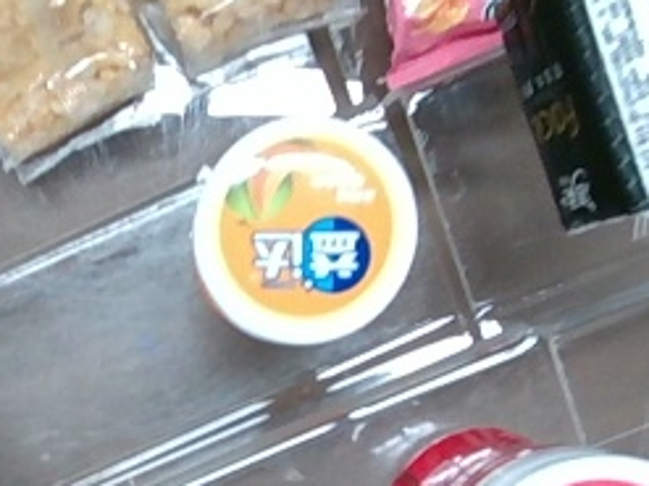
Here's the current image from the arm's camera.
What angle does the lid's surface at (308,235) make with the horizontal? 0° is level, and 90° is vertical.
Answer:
1 degree
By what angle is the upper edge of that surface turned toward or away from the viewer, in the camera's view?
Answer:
5 degrees away from the viewer
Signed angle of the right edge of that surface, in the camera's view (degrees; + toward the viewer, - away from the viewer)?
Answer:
-8
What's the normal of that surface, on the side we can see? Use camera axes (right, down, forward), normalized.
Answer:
[0.15, -0.07, -0.99]
